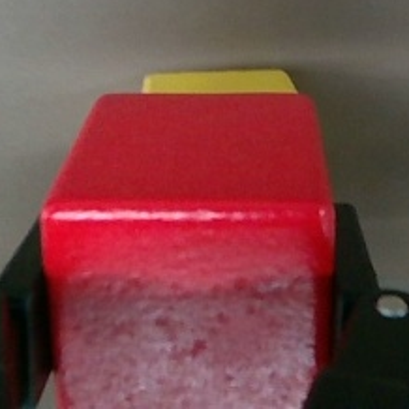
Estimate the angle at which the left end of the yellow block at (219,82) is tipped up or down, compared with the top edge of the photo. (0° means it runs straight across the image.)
Down by 1°.
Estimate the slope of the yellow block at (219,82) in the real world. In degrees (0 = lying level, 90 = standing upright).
3°.
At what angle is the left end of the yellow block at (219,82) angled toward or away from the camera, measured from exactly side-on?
0°.
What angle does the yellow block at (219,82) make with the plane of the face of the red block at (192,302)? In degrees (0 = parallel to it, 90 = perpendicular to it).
1°.
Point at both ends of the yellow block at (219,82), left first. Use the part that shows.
(143,83) and (295,81)
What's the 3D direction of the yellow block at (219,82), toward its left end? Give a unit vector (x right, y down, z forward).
x=-1.00, y=0.01, z=0.02
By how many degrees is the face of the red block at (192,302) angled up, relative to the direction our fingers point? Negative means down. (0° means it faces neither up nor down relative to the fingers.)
-5
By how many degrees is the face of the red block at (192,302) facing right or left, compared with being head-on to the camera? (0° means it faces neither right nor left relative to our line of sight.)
Left by 3°.
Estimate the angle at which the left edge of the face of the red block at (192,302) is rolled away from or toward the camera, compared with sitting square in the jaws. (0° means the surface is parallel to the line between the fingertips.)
Toward the camera by 1°.
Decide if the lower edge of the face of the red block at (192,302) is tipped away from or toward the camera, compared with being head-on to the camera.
Away from the camera.
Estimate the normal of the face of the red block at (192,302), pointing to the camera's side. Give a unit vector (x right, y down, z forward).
x=-0.03, y=0.47, z=-0.88
